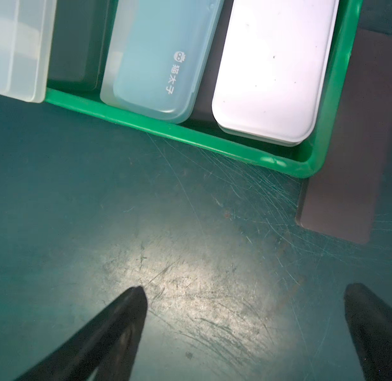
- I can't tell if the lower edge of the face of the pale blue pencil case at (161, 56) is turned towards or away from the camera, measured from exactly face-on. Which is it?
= Towards
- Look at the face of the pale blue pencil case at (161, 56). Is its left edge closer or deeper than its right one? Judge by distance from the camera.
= Deeper
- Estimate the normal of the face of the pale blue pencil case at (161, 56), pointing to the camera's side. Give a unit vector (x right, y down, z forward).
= [-0.25, -0.09, -0.96]
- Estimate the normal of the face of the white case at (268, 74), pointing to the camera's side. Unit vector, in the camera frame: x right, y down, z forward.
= [-0.25, -0.02, -0.97]
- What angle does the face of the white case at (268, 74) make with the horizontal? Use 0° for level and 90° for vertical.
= 0 deg
